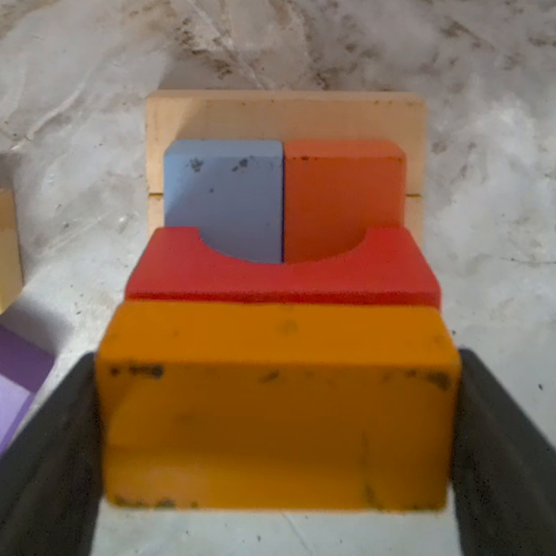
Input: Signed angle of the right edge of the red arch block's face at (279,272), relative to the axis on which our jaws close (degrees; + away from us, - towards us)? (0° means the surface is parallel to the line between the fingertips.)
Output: 1
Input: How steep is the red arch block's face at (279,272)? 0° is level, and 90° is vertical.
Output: 90 deg
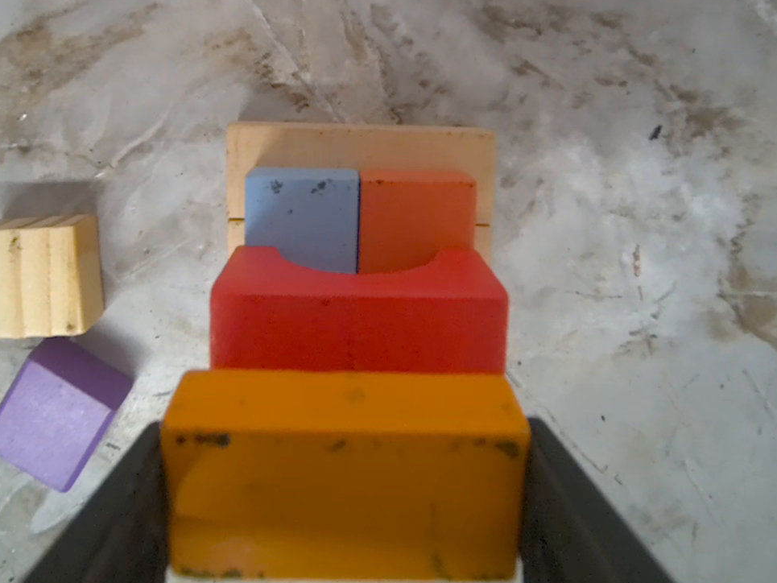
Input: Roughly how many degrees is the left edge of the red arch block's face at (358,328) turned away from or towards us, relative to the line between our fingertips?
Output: 0 deg
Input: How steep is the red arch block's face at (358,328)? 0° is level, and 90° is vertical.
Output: 2 deg
